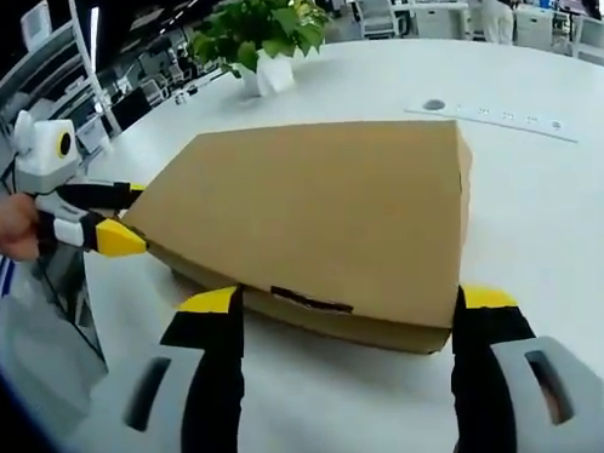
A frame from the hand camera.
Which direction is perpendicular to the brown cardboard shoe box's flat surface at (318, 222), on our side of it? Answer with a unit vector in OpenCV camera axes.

(-0.33, -0.61, -0.72)

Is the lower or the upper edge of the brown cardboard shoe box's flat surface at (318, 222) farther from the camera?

upper

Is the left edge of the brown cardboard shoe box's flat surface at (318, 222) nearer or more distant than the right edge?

more distant

